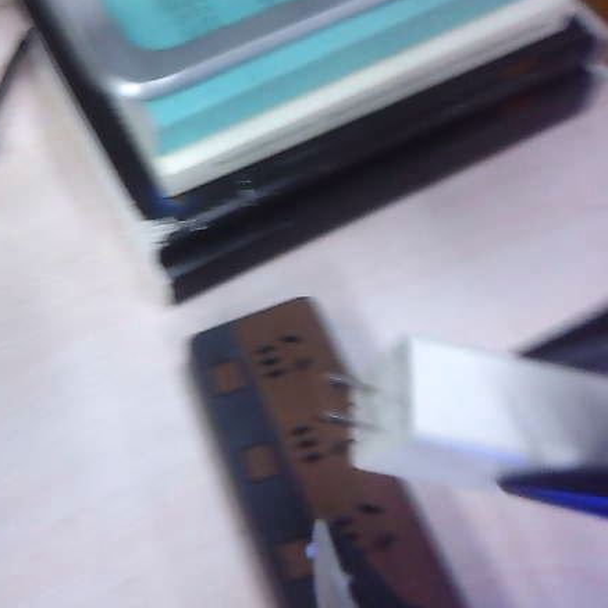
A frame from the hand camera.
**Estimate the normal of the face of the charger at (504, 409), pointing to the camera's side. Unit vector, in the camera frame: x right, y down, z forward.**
[0.25, -0.43, -0.87]

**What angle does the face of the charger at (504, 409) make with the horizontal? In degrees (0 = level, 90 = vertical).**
7 degrees

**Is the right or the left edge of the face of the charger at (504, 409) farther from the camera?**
Right

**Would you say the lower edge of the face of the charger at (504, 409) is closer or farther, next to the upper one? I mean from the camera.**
Closer

